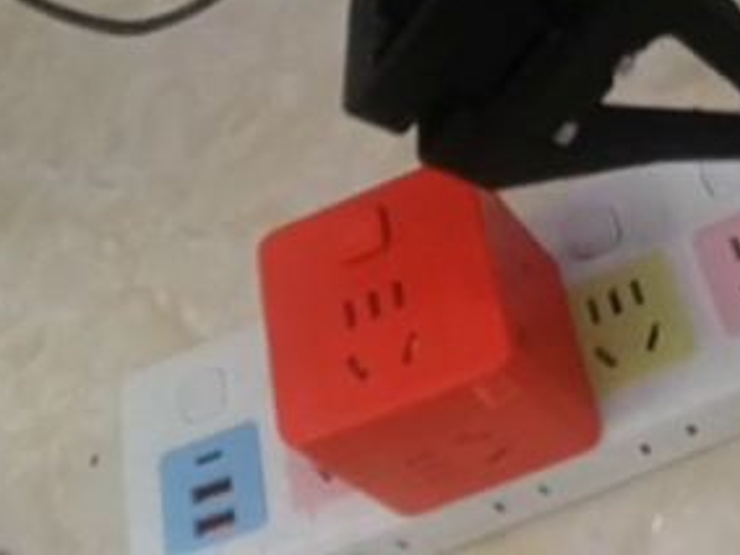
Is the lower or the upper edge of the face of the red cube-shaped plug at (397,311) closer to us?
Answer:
the lower edge
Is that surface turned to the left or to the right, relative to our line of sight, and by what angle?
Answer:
29° to the left
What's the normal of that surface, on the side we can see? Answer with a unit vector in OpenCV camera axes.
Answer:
(-0.45, -0.42, -0.78)
